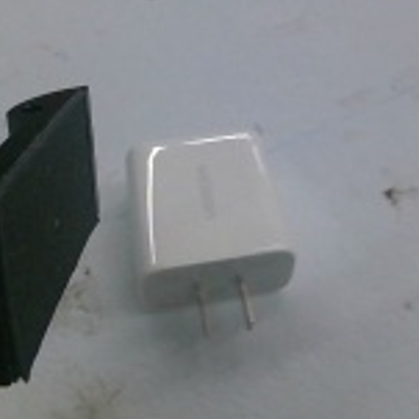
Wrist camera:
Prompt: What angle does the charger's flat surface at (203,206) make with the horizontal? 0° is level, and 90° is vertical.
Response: 4°

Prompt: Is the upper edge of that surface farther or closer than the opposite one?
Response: farther

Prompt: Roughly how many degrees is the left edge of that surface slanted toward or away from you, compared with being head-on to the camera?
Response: 2° toward

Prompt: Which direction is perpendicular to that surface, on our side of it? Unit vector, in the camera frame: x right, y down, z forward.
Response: [0.03, -0.61, -0.79]

